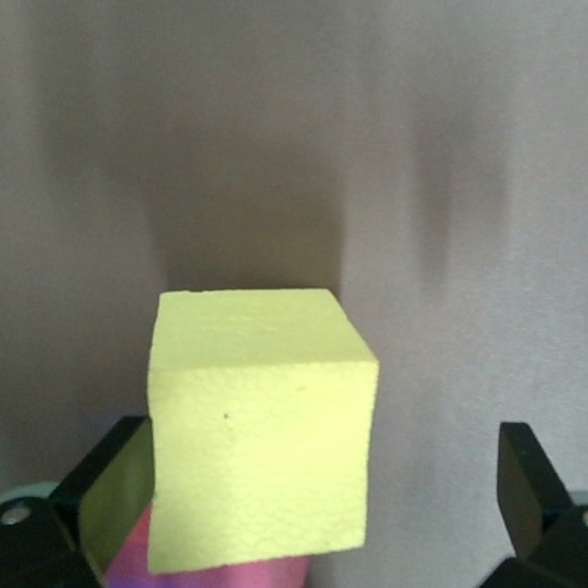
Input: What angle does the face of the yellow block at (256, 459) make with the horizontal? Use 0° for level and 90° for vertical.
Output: 16°
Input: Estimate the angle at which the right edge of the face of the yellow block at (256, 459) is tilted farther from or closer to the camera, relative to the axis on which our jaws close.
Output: 10° farther
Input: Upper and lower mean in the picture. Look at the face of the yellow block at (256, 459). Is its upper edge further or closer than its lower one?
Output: closer
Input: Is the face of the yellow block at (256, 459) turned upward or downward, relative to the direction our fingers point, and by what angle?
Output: 4° down
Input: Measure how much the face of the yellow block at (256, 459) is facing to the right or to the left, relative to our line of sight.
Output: 1° right
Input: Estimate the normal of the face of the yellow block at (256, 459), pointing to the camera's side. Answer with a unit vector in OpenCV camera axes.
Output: [0.06, 0.26, -0.96]
